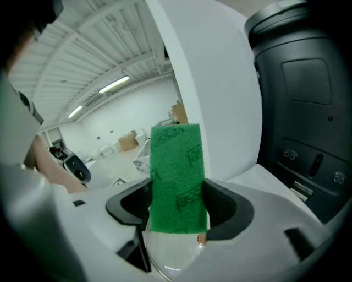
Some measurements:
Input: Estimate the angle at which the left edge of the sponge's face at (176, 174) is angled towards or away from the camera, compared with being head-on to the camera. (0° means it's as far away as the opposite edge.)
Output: 2° away
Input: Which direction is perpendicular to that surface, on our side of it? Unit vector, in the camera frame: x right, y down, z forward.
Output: [-0.04, -0.18, -0.98]
